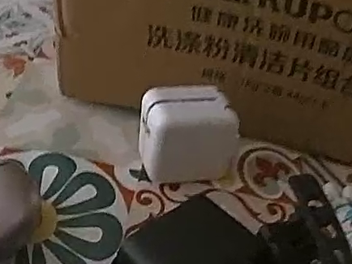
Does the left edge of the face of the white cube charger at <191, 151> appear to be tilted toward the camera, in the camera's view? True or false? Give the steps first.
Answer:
Normal (right, down, forward): x=0.25, y=0.65, z=-0.72
Result: true
